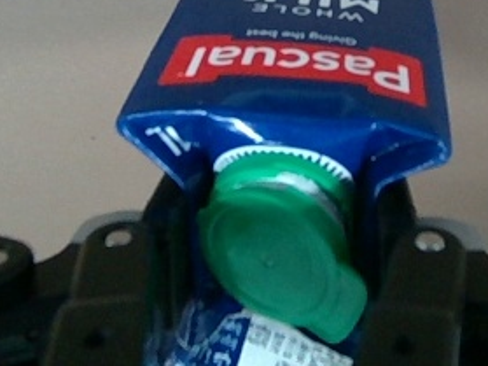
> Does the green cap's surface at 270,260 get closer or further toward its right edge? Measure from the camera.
closer
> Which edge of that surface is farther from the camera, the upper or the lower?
lower
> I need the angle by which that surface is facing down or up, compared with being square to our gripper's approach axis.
8 degrees down
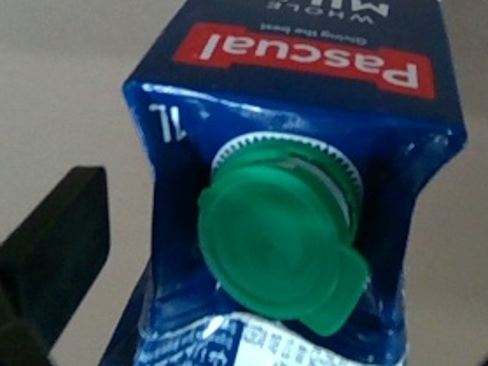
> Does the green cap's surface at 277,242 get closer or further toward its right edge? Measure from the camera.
closer
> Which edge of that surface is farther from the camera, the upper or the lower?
lower
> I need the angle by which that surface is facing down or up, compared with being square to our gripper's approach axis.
4 degrees down
